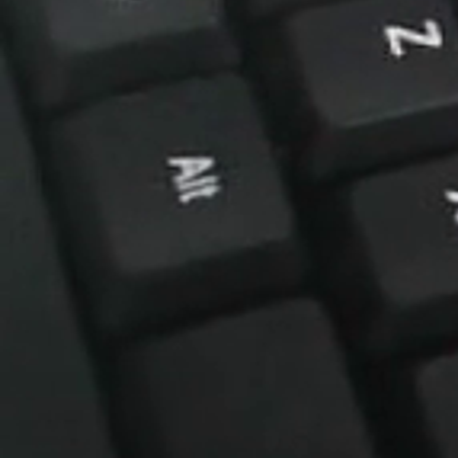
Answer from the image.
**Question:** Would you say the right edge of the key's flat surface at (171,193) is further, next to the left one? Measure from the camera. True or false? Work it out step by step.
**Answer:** Normal (right, down, forward): (-0.22, -0.48, -0.85)
Result: False.

